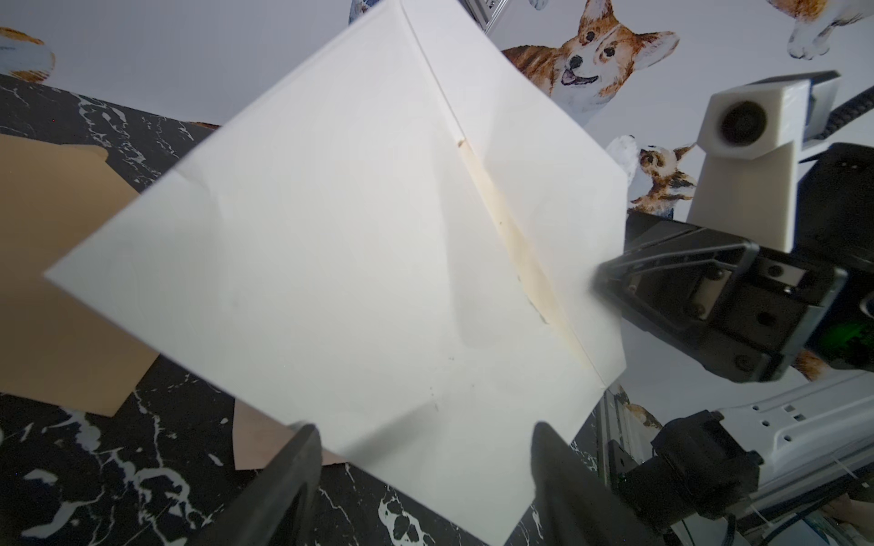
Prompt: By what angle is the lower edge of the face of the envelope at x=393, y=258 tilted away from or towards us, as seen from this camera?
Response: 7° away from us

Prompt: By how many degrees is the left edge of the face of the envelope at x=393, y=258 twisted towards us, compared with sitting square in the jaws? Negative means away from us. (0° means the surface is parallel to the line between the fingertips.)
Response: 30

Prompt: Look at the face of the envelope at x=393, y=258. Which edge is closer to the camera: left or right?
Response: The left edge

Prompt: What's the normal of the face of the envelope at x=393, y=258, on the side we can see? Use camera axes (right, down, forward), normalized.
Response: [0.52, 0.15, -0.84]

